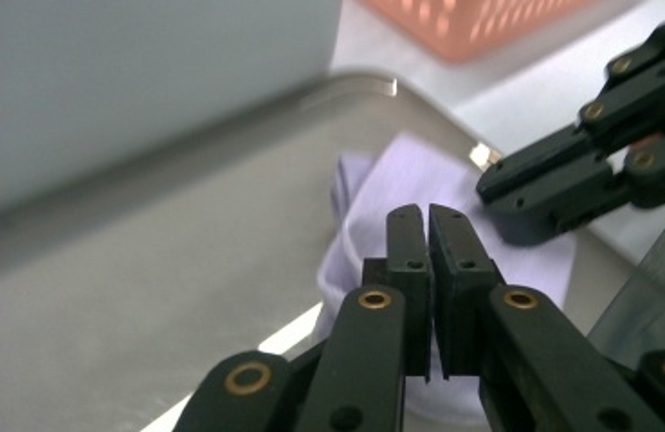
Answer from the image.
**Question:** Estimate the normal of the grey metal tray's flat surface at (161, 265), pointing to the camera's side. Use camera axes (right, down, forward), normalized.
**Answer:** (0.08, -0.56, -0.83)

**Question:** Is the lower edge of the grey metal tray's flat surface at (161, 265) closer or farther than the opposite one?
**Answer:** Closer

